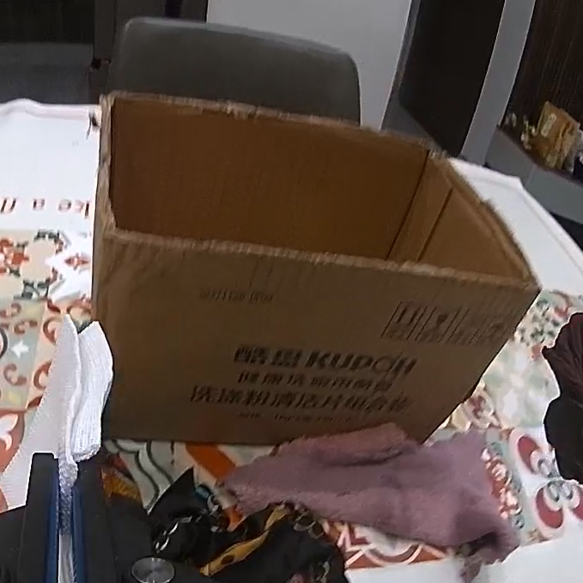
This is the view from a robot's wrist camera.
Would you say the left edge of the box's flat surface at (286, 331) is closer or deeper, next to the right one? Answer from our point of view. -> closer
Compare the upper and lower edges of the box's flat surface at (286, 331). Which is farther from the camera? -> the lower edge
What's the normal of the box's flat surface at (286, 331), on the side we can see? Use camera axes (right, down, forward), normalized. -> [0.20, 0.69, -0.70]
